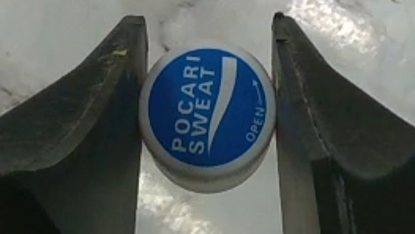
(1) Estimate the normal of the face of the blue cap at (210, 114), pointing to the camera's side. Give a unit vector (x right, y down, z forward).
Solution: (0.03, -0.22, -0.98)
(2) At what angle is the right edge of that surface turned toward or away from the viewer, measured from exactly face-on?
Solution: 2° away
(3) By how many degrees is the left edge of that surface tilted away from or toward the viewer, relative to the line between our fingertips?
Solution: 4° toward
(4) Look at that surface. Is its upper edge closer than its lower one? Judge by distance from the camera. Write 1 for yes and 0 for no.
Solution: 0
